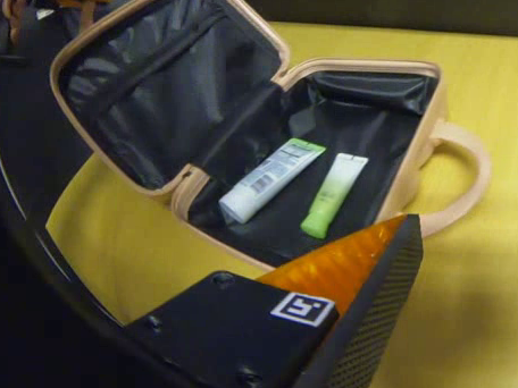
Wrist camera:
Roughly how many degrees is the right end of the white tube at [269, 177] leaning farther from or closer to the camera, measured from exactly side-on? Farther by 14°
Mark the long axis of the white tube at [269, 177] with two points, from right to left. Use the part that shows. [315, 139] and [225, 216]
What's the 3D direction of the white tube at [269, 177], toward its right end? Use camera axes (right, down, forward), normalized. x=0.71, y=-0.68, z=0.18
